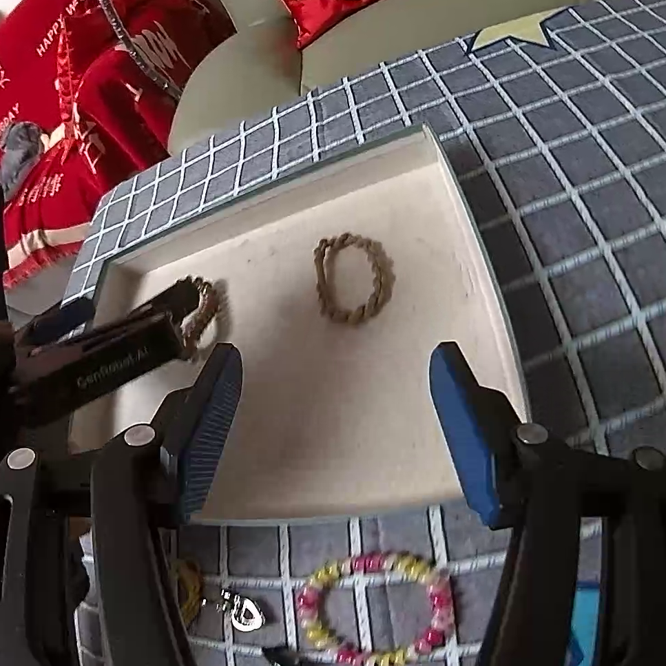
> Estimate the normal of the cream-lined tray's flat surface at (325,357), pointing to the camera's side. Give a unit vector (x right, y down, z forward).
(-0.40, -0.39, -0.82)
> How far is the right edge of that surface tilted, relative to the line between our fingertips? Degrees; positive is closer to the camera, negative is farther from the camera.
24
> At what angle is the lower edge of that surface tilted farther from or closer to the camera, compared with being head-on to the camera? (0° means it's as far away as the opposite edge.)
22 degrees closer to the camera
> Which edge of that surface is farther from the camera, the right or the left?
the left edge
